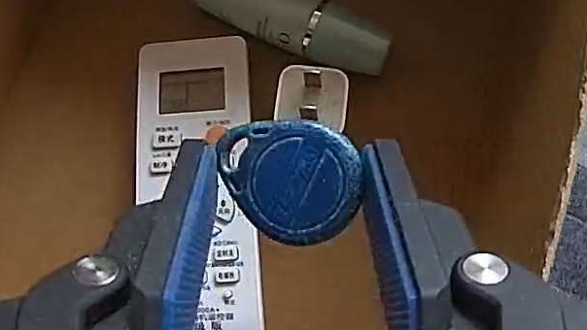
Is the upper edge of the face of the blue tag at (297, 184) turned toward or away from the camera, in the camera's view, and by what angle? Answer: 4 deg toward
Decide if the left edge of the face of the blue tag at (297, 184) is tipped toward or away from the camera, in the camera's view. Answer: away
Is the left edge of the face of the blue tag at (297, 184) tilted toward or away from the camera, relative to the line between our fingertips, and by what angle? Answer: 10 deg away
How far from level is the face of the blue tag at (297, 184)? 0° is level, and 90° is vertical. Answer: 12 deg
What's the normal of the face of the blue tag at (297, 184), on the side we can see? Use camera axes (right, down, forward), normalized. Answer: (-0.16, 0.04, -0.99)
